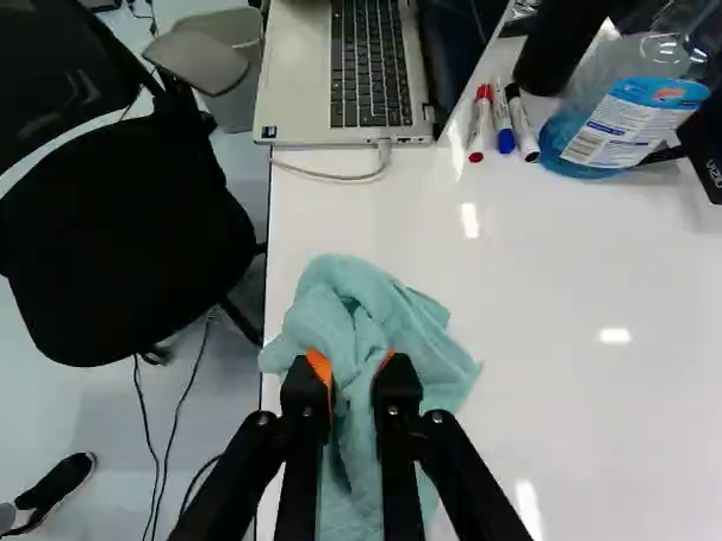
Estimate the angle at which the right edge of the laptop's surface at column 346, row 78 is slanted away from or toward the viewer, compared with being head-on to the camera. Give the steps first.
Normal (right, down, forward): (0.05, -0.38, -0.92)
Result: 0°.

